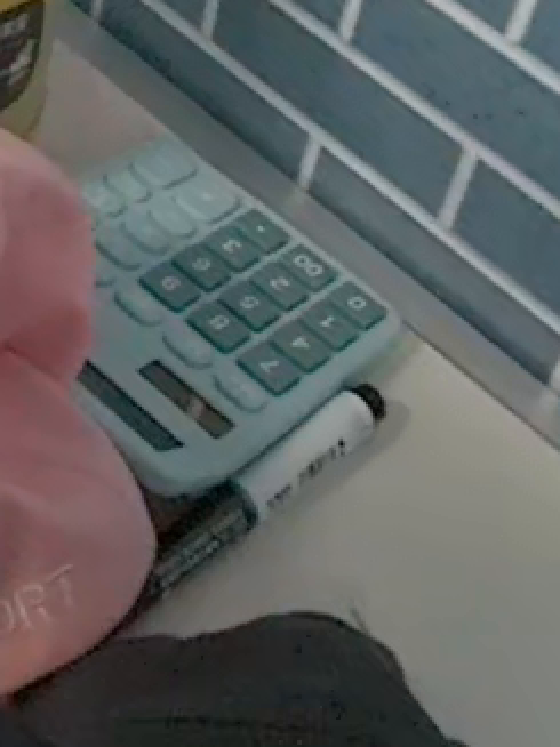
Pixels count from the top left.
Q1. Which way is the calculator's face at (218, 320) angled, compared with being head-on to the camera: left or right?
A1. right

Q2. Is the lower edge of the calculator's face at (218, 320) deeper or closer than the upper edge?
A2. closer

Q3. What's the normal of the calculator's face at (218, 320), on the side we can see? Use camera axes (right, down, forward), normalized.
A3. (0.30, -0.69, -0.65)

